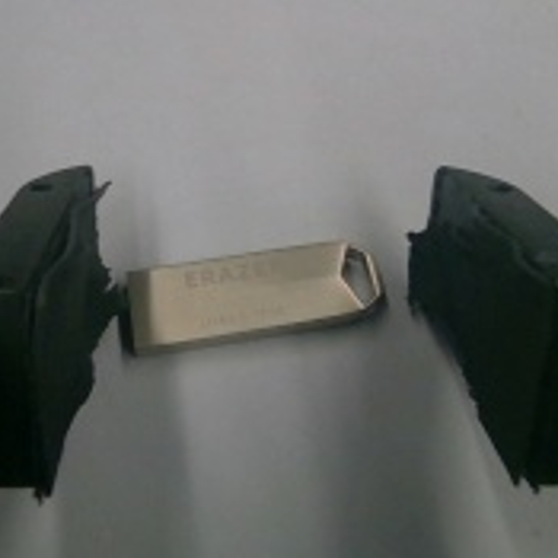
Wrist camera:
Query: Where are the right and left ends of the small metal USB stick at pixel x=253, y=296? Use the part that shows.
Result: x=379, y=278 and x=128, y=312
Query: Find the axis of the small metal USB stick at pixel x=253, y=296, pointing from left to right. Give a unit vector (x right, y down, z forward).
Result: [0.98, -0.14, 0.16]
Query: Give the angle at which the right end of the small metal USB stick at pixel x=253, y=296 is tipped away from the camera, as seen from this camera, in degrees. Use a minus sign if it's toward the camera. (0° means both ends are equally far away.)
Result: 7
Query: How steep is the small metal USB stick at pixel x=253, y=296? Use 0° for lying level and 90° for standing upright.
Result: 0 degrees
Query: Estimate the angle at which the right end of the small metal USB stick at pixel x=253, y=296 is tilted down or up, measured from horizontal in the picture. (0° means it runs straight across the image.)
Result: 8 degrees up
